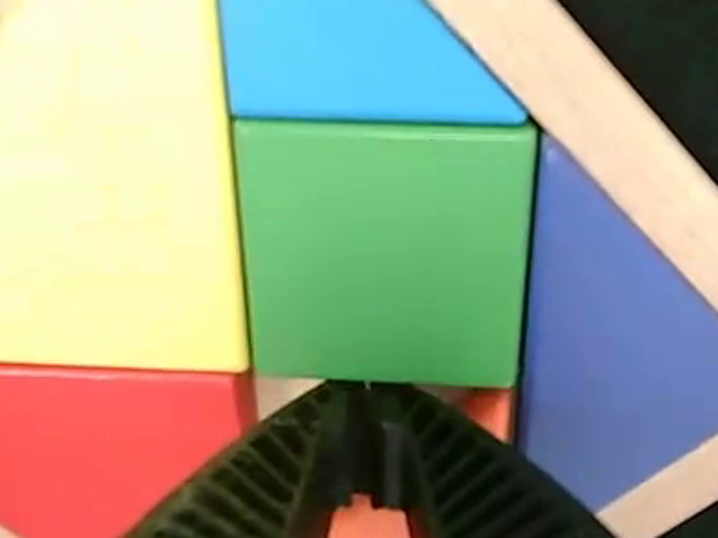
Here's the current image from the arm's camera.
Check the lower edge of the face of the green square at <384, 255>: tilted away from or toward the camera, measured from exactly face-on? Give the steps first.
Normal (right, down, forward): (-0.09, 0.44, -0.89)
Result: Away.
